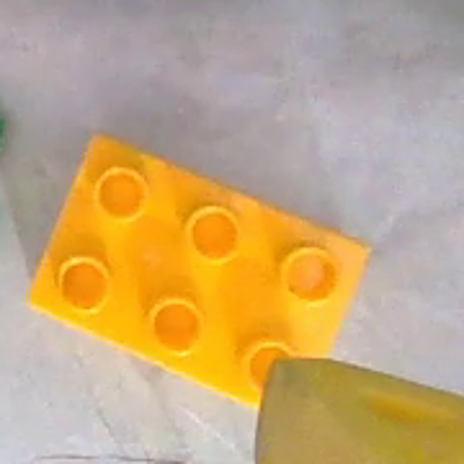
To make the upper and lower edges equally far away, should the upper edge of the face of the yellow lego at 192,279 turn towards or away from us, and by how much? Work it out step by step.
Normal (right, down, forward): (0.14, 0.04, -0.99)
Result: turn it away from us by 5°
